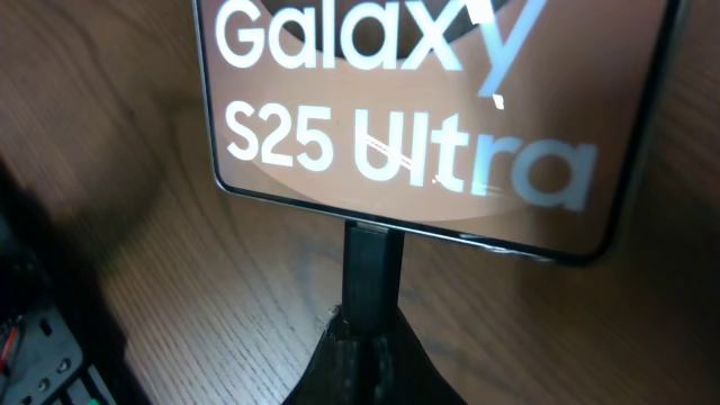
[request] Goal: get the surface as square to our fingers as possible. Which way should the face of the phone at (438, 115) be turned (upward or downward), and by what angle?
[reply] turn it 8 deg down
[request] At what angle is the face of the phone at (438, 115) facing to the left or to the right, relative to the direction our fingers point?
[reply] 19 deg left
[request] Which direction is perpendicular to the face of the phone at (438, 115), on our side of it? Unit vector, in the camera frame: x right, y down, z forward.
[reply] [-0.33, 0.27, -0.91]
